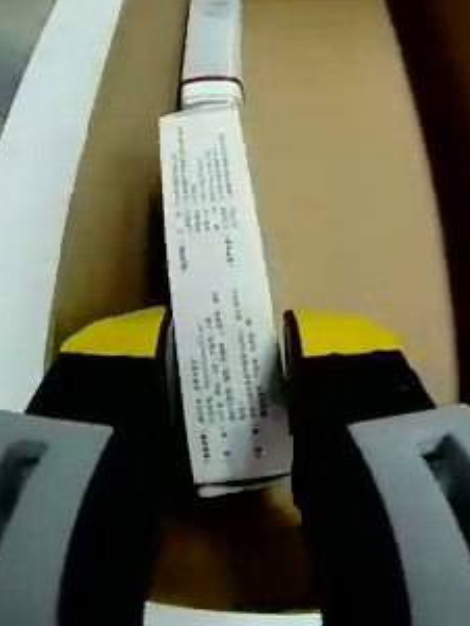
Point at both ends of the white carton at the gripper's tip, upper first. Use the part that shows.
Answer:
column 203, row 107 and column 241, row 490
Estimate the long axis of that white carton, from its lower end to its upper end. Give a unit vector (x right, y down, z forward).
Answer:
(-0.11, -0.96, 0.26)
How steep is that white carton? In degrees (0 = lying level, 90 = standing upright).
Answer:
5°
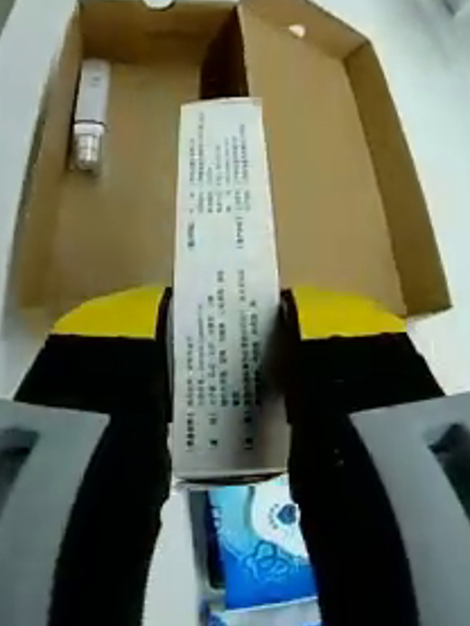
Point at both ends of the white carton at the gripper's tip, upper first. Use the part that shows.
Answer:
column 225, row 98 and column 227, row 485
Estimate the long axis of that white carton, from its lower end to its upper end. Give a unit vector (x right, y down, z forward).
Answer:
(-0.01, -0.95, 0.32)
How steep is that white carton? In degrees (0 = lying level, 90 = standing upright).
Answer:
4°
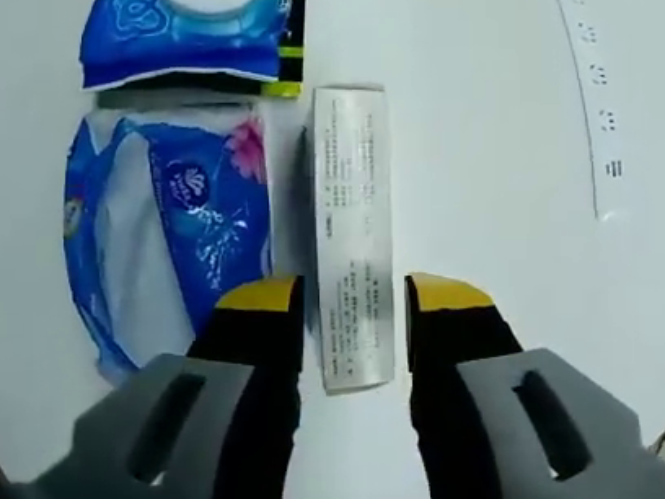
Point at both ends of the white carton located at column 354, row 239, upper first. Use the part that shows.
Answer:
column 352, row 86 and column 357, row 390
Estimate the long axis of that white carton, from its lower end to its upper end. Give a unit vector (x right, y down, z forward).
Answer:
(-0.01, -0.99, -0.14)
